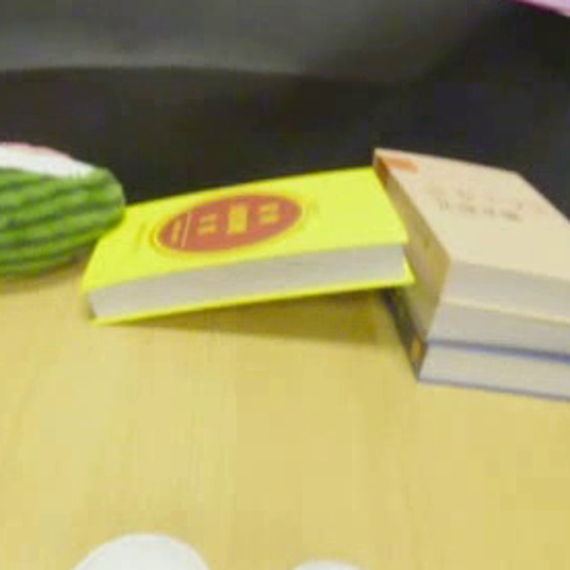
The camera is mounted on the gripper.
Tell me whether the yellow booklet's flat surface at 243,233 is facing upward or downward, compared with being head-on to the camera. upward
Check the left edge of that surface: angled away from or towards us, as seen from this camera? away from us
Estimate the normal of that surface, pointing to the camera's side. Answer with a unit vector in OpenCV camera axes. (-0.20, -0.83, -0.51)
